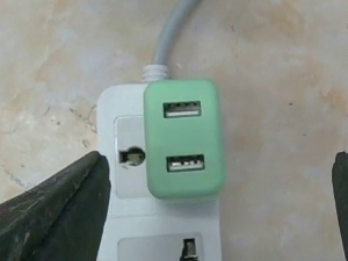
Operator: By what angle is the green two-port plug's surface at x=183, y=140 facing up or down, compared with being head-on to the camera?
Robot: 8 degrees up
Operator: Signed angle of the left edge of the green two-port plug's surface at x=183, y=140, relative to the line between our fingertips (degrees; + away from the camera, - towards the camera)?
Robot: -5
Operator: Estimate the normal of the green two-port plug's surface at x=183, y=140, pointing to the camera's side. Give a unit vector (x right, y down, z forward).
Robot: (-0.02, -0.16, -0.99)
